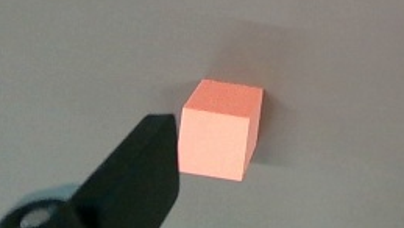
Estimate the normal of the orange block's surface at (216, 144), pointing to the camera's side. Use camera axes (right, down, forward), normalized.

x=-0.23, y=0.45, z=-0.86

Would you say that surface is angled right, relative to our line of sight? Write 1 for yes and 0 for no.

0

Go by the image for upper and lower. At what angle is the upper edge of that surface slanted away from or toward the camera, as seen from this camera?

30 deg toward

